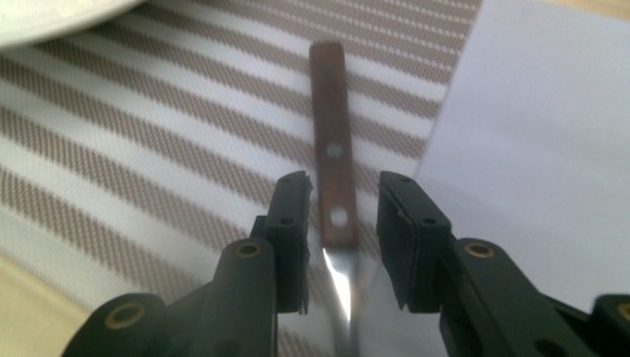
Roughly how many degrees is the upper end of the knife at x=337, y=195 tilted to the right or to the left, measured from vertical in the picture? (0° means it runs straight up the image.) left by 4°
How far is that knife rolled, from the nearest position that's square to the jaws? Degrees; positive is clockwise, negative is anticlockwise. -3
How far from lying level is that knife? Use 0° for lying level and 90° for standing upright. 2°
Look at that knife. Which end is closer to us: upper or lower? lower
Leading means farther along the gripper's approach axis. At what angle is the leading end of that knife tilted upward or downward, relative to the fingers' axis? up by 47°
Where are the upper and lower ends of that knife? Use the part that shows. x=325, y=41 and x=349, y=356
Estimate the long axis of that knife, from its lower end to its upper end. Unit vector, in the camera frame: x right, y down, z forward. (-0.04, -0.90, 0.43)
